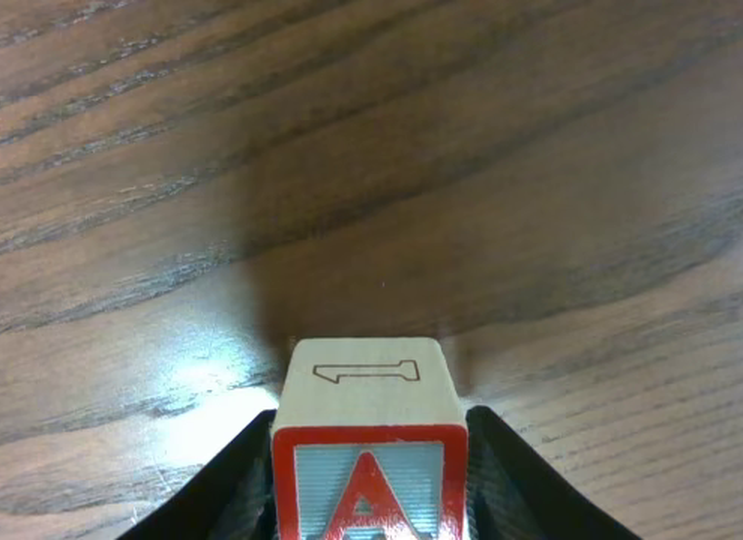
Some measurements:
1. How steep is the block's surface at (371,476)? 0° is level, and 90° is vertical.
7°
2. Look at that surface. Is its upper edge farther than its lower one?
no
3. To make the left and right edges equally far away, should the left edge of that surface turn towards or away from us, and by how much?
turn it away from us by 3°
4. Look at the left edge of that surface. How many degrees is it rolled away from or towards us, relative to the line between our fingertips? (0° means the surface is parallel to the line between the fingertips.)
towards by 3°
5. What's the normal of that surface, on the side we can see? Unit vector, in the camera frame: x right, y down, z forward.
(0.04, 0.17, -0.98)
